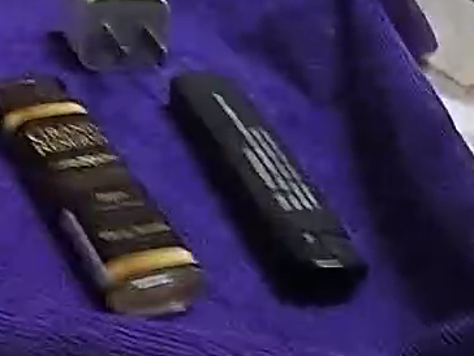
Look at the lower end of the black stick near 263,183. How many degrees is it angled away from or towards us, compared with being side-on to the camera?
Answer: 40 degrees towards.
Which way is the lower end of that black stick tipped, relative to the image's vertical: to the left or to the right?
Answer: Right.
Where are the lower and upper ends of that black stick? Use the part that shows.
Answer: 335,302 and 183,69
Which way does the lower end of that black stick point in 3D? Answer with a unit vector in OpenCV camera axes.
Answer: (0.41, 0.64, -0.65)
